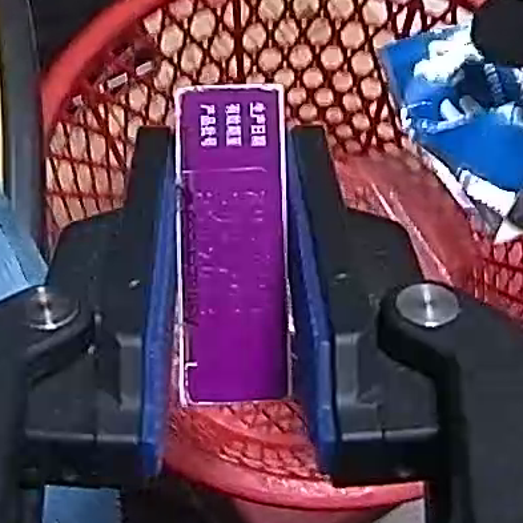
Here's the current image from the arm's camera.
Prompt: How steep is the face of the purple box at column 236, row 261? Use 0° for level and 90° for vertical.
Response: 23°

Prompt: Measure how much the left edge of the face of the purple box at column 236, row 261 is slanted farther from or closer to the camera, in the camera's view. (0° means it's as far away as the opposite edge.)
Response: 5° farther

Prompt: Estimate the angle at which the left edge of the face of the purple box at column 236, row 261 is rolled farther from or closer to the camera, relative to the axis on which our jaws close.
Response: 7° farther

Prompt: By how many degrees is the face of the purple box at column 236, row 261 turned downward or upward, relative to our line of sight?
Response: 4° down

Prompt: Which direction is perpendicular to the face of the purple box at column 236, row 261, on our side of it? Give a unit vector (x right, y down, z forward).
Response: (-0.06, 0.07, -1.00)

